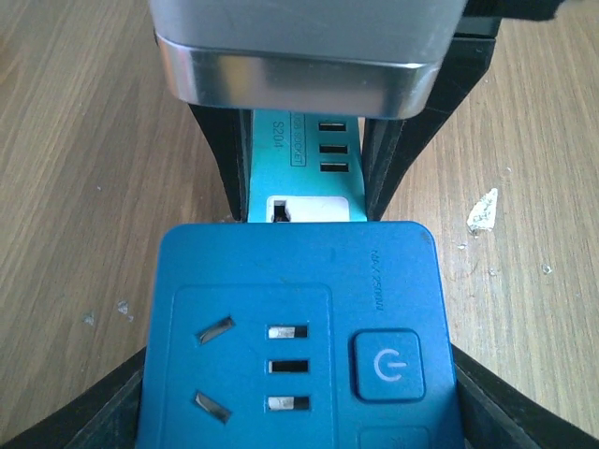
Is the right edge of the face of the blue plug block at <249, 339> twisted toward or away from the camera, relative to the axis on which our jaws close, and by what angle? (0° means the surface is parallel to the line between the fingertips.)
1 deg away
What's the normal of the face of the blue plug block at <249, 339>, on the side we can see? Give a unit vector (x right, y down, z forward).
[0.02, -0.37, -0.93]
